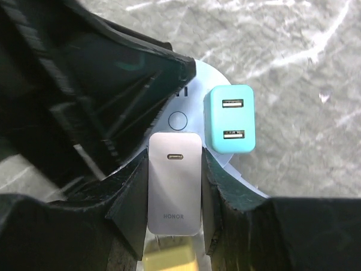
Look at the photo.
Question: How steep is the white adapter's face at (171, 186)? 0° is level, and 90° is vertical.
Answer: 1°

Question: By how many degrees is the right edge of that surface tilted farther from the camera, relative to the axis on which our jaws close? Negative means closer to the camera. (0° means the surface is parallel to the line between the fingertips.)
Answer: 0

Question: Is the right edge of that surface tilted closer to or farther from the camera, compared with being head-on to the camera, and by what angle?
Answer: Closer to the camera by 3°

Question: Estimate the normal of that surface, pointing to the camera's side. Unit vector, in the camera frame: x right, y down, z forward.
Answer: x=-0.02, y=0.03, z=-1.00

